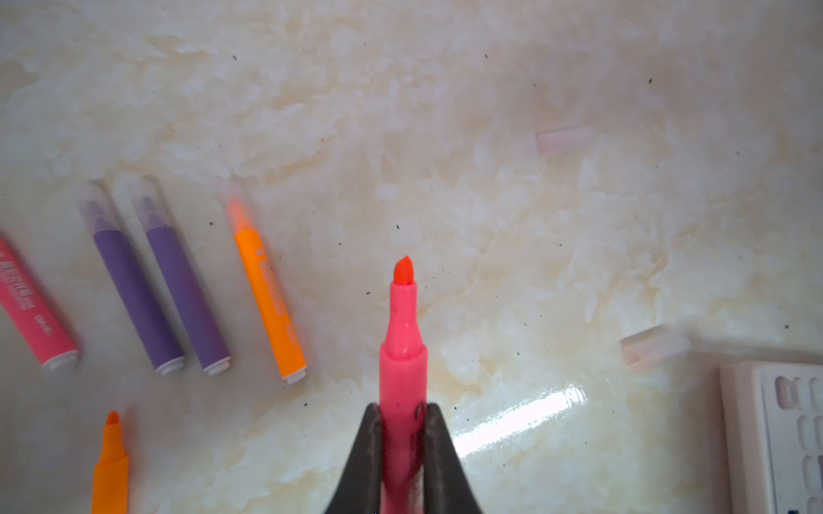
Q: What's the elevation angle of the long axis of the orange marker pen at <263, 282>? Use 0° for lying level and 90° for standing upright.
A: 2 degrees
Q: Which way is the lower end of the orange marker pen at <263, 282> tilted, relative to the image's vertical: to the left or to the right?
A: To the right
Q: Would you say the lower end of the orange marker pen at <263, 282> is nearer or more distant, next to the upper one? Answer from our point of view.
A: Nearer
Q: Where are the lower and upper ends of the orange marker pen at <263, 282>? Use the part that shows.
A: <298, 380> and <226, 179>
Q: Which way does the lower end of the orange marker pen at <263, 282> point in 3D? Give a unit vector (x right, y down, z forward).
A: (0.43, 0.89, -0.15)
